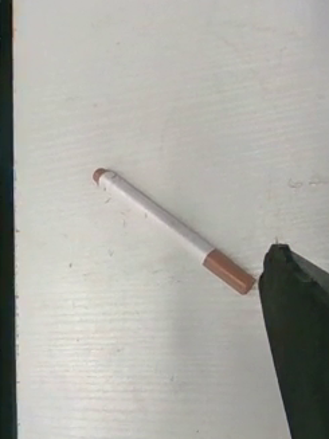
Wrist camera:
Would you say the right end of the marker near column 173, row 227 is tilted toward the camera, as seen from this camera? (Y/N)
Y

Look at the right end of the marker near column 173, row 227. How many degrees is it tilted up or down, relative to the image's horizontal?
38 degrees down

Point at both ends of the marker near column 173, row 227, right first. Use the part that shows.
column 251, row 288 and column 98, row 168

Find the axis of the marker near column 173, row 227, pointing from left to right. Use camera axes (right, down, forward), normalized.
(0.76, 0.59, -0.29)

